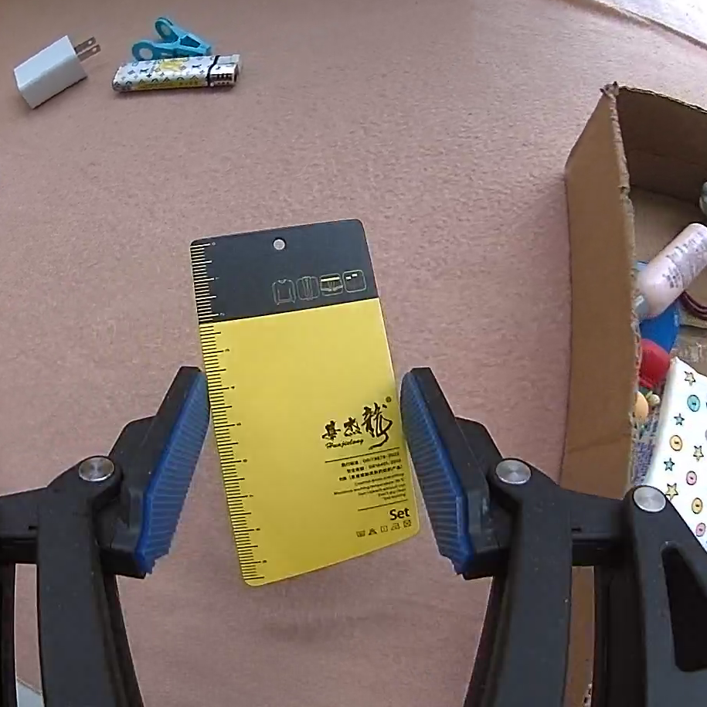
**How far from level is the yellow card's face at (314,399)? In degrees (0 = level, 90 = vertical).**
14°

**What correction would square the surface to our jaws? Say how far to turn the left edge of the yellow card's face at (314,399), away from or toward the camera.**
turn it away from the camera by 5°

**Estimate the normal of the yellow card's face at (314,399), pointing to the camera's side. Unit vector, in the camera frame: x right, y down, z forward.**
x=0.20, y=-0.08, z=-0.98

